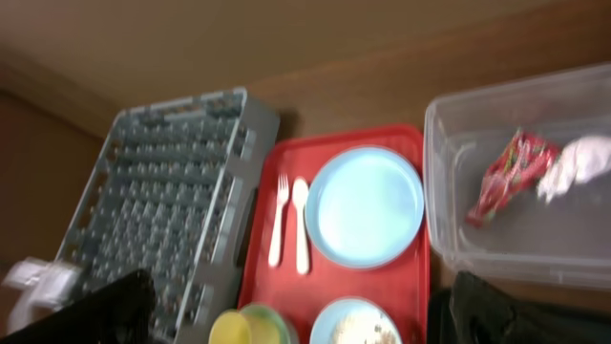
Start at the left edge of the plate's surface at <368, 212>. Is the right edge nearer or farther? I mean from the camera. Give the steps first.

Normal (right, down, forward): (-0.51, -0.34, -0.79)
Result: nearer

